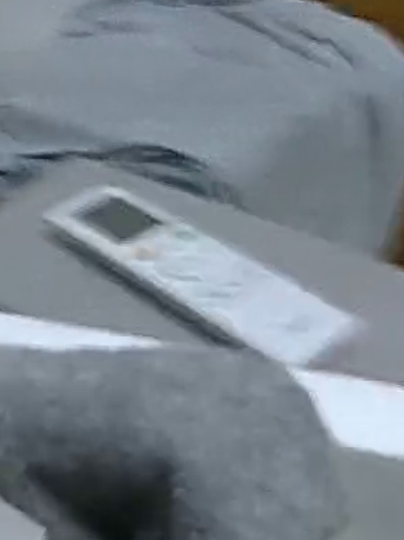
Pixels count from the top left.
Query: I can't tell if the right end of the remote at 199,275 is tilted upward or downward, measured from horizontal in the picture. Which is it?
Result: Down.
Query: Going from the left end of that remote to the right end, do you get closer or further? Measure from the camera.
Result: Closer.
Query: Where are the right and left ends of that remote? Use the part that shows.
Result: 341,357 and 56,195
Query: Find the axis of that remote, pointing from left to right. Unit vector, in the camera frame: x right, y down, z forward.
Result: [0.70, 0.39, -0.60]
